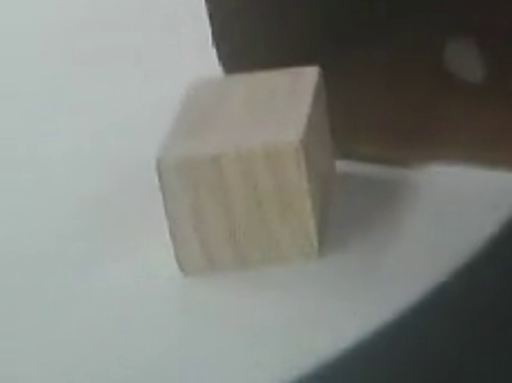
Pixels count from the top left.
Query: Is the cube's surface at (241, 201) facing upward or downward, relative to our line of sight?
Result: Down
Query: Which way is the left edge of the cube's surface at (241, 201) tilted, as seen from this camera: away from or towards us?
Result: Away
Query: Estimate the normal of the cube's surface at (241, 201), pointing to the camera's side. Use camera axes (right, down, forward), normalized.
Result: [-0.15, 0.61, -0.78]
